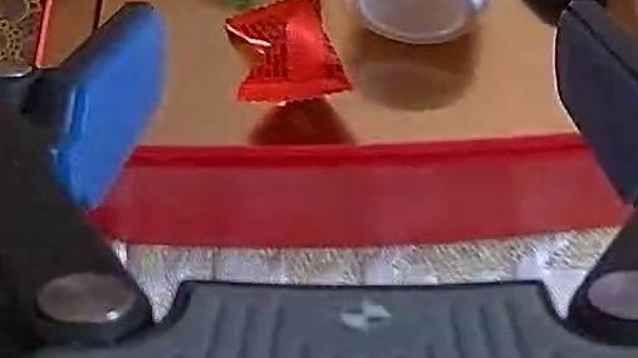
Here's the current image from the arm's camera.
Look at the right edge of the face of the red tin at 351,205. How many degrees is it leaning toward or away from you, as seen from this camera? Away by 3°.
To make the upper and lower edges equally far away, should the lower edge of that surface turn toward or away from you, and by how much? Turn it toward me by 67°.
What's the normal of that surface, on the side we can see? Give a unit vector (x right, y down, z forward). [0.00, 0.91, -0.42]
